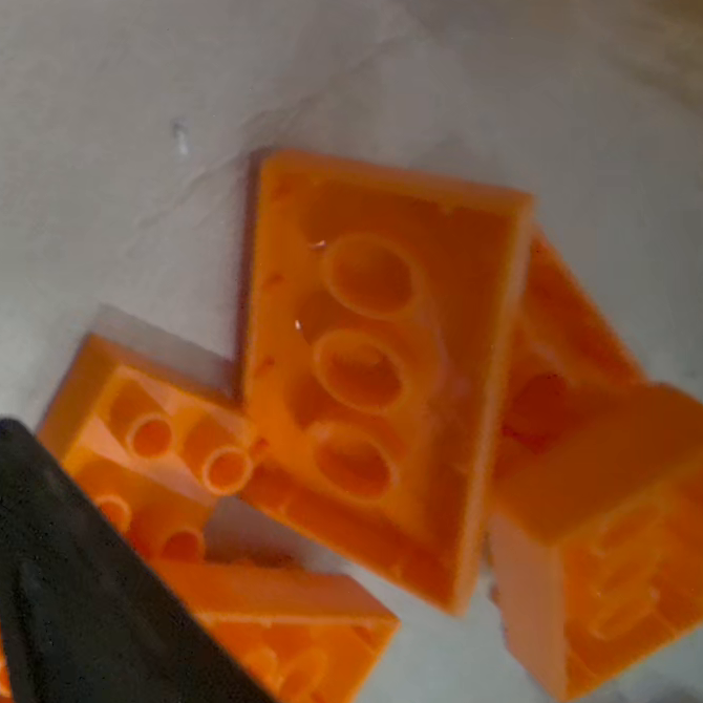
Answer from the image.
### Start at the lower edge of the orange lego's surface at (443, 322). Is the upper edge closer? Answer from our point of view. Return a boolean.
True

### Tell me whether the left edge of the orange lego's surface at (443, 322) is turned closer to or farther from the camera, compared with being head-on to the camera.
Farther

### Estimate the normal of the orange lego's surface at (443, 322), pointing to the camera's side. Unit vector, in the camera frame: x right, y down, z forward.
(-0.30, 0.40, -0.87)

